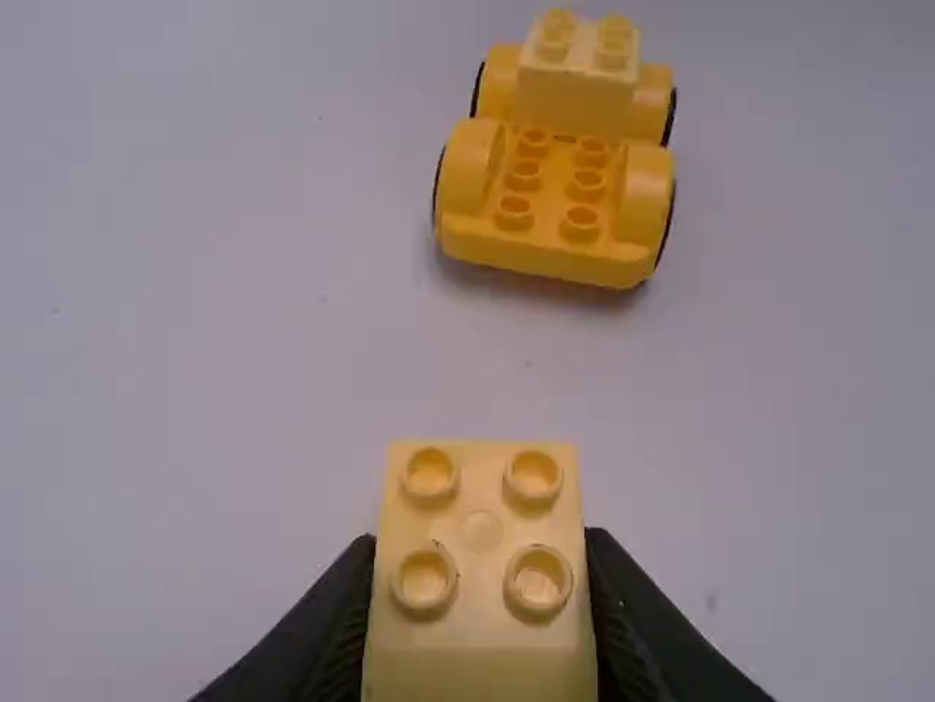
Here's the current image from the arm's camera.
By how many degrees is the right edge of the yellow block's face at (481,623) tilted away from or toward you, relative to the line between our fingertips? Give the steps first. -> Normal (right, down, forward): x=-0.02, y=-0.58, z=-0.82
Line between the fingertips: x=1.00, y=-0.01, z=-0.03
Result: 0 deg.
